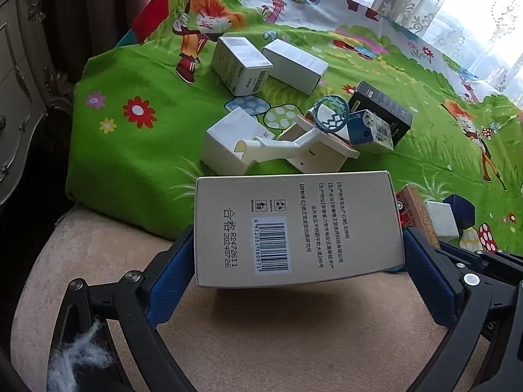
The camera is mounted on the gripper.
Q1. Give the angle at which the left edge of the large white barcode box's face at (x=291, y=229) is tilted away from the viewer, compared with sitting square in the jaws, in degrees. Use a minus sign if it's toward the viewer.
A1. -7

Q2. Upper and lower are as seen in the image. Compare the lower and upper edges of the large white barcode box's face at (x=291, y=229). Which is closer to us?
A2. Lower.

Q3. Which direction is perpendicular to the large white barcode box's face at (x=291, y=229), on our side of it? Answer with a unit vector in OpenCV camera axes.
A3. x=-0.02, y=-0.32, z=-0.95

